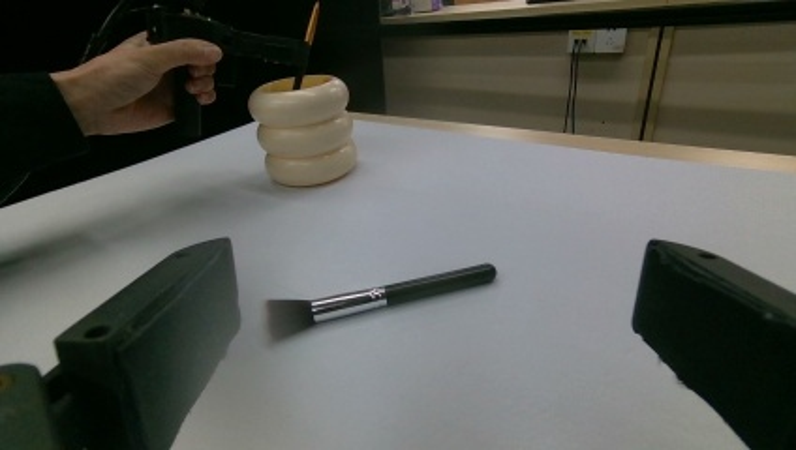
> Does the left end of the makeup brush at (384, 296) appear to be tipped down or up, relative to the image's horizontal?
down
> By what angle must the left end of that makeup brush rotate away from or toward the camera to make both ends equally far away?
turn it 3 deg away from the camera
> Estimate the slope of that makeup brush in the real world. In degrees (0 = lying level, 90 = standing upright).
0 deg
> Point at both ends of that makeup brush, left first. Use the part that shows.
(269, 320) and (495, 272)
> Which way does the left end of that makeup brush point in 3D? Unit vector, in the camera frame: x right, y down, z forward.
(-0.97, 0.19, -0.12)
